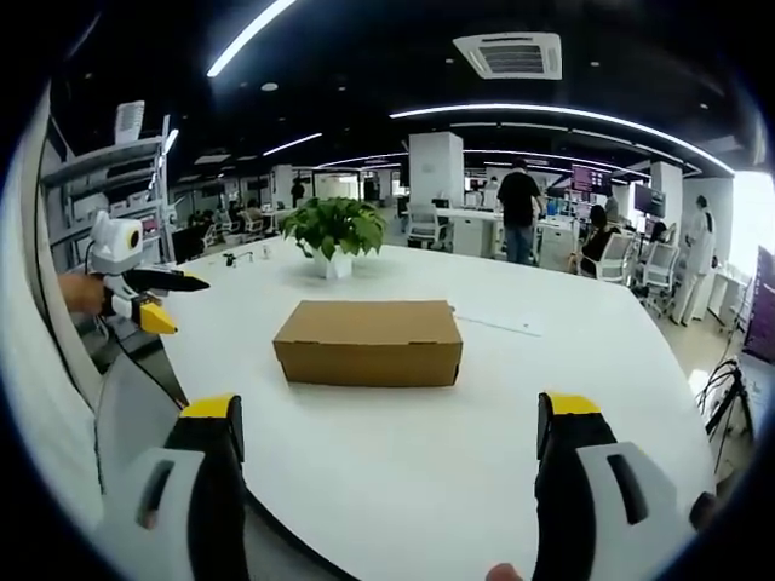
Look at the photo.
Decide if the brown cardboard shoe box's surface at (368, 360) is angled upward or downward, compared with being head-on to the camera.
Down.
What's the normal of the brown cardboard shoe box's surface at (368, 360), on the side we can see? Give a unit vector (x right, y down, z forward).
(-0.04, 0.40, -0.92)
